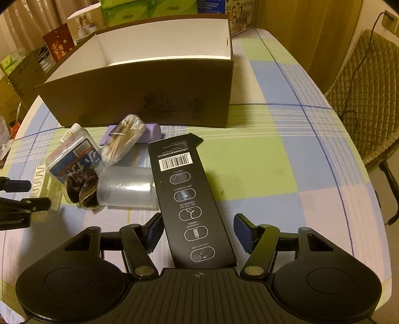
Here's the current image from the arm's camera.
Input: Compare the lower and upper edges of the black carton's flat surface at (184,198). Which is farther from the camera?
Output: Upper
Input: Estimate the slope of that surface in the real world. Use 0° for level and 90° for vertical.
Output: 1°
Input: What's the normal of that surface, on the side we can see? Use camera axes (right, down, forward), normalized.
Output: (-0.03, -0.54, -0.84)
